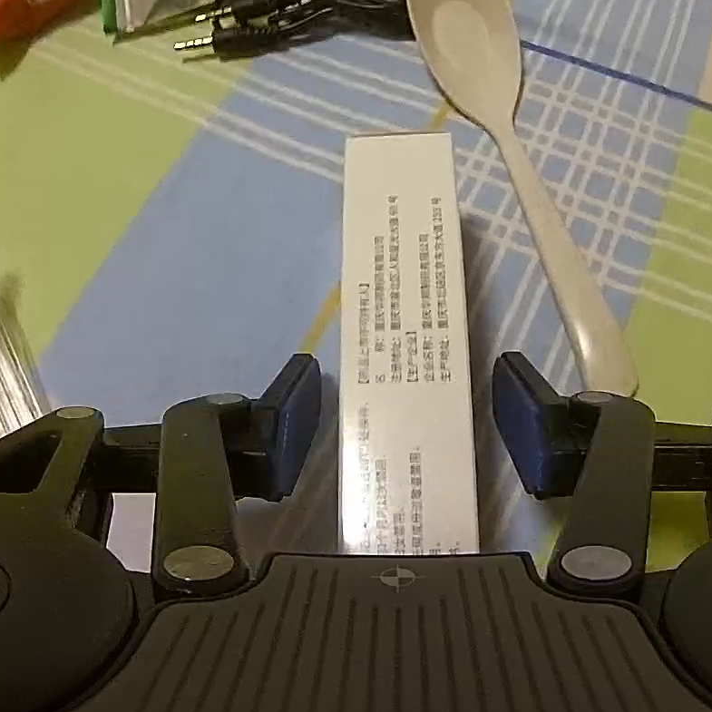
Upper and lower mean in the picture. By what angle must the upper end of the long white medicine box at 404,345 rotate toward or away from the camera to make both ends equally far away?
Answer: turn it toward the camera by 20°
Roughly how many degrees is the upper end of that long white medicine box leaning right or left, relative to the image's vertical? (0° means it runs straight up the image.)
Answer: left by 3°
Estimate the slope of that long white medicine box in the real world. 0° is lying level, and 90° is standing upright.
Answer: 0°
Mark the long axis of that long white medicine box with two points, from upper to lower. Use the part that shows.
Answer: 394,132 and 414,556
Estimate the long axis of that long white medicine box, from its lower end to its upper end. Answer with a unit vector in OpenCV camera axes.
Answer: (-0.02, -0.95, 0.30)
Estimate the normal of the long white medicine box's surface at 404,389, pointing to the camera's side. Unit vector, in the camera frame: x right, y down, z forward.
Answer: (-0.08, -0.26, -0.96)
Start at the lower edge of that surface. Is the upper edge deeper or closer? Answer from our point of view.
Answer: deeper
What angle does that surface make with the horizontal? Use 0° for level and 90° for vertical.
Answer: 3°
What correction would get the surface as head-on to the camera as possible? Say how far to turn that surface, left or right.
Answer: turn it right by 1°
